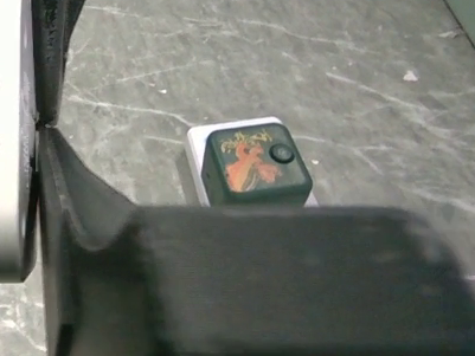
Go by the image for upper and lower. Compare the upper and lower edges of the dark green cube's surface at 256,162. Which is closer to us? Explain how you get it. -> Normal (right, down, forward): [0.14, -0.49, -0.86]
Result: lower
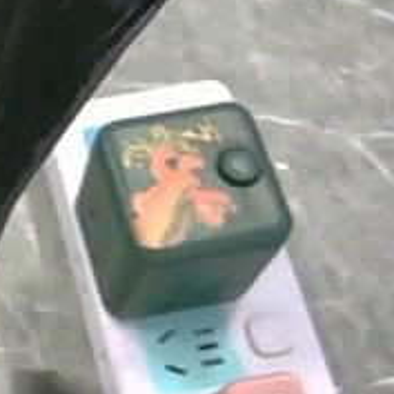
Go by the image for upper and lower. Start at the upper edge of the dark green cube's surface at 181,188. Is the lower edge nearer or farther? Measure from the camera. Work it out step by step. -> Normal (right, down, forward): [0.25, -0.44, -0.86]
Result: nearer
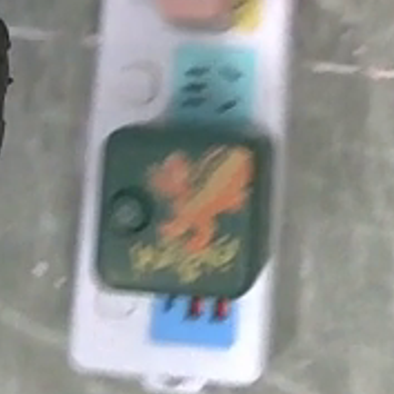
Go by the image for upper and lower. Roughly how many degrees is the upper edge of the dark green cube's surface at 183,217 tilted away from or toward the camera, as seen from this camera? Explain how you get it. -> Normal (right, down, forward): [-0.18, 0.09, -0.98]
Result: 6 degrees toward
